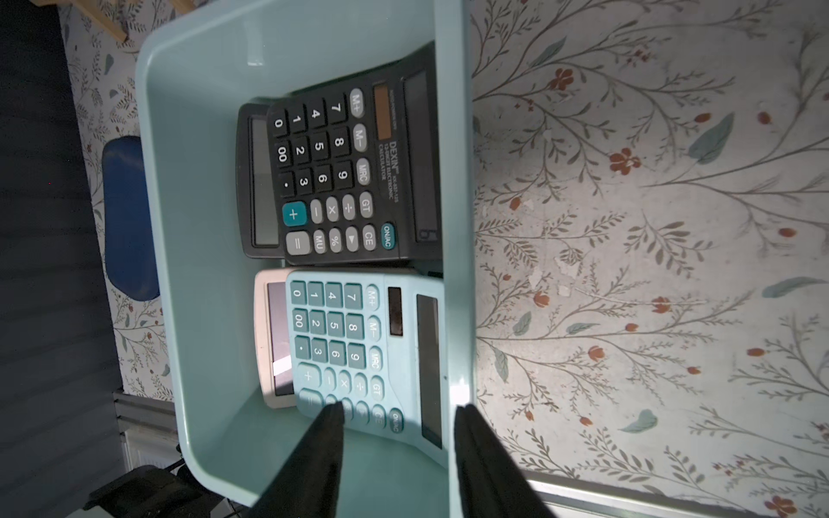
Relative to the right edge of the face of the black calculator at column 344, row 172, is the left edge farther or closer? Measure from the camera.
Farther
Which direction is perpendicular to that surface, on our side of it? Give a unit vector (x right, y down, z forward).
(-0.32, 0.13, -0.94)
